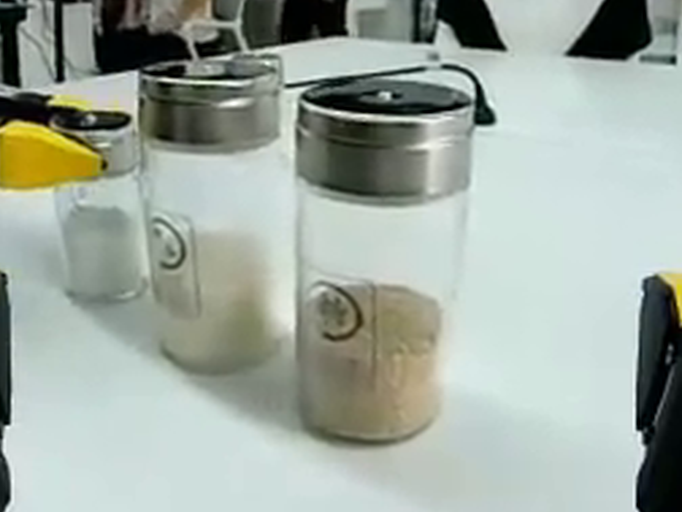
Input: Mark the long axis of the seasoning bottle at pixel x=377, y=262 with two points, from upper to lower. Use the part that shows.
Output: x=388, y=80 and x=362, y=440
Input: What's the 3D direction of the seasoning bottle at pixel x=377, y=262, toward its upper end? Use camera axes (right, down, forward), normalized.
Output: [0.03, -0.88, -0.48]
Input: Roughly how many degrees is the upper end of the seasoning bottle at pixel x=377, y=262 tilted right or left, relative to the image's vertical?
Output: right by 4°
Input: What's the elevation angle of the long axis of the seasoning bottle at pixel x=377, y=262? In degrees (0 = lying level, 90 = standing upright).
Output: 90°
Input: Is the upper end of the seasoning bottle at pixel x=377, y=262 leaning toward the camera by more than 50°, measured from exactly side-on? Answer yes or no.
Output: no
